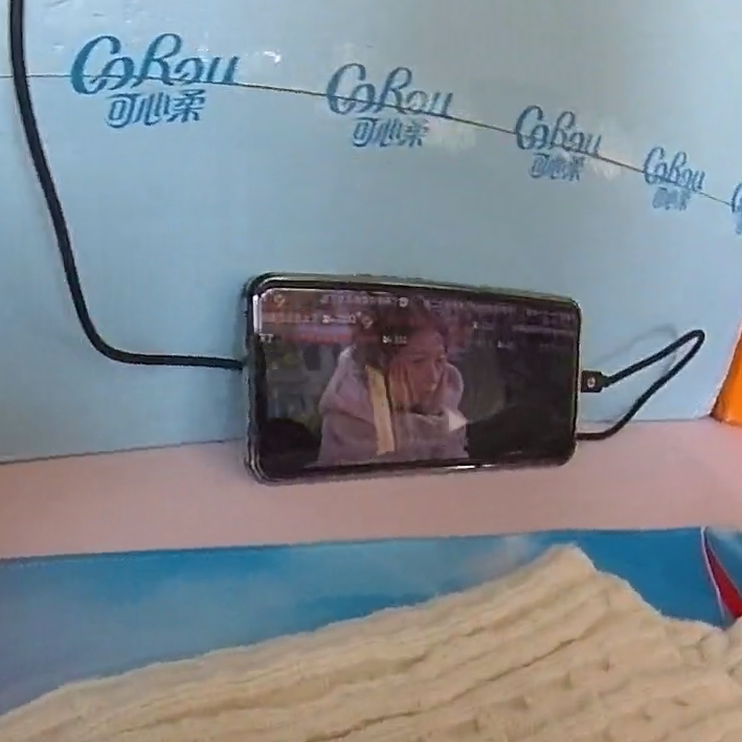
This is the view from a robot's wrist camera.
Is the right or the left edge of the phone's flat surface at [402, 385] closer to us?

left

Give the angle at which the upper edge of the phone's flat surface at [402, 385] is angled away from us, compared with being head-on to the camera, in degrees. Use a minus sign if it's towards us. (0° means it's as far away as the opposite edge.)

-7

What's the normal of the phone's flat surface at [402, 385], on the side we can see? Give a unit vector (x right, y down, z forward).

x=0.52, y=0.08, z=-0.85

